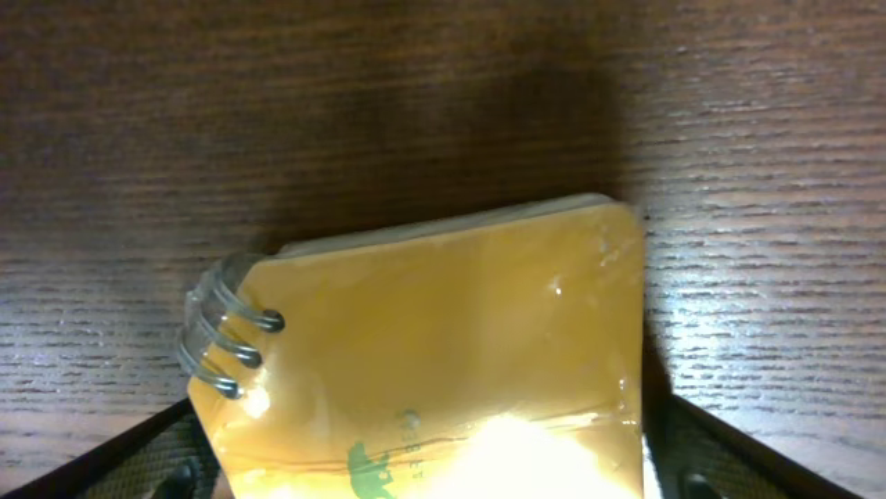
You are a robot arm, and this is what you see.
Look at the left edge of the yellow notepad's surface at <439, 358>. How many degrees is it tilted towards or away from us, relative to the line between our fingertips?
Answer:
away from us by 2°
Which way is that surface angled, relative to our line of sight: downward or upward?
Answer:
downward
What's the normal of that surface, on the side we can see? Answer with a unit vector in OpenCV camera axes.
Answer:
x=-0.03, y=0.22, z=-0.98
